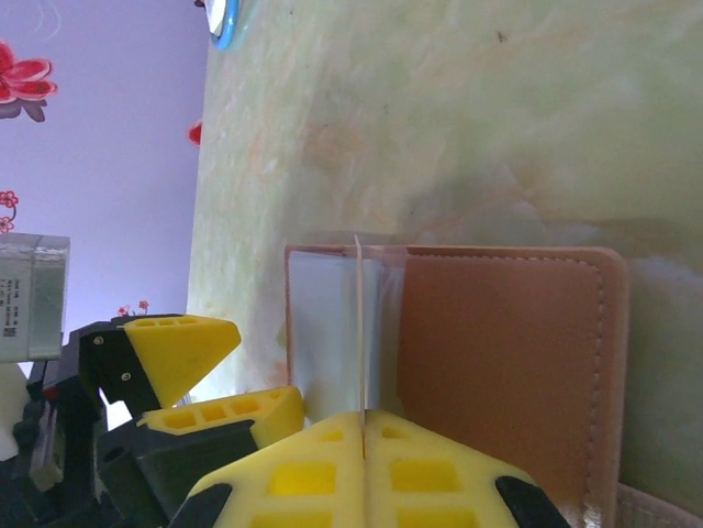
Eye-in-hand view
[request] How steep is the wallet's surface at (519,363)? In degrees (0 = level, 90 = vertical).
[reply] 3 degrees
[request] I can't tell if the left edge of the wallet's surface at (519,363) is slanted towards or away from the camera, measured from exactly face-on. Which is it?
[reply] away
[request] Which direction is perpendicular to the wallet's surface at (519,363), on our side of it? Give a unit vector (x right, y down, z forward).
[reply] (-0.86, 0.00, -0.51)
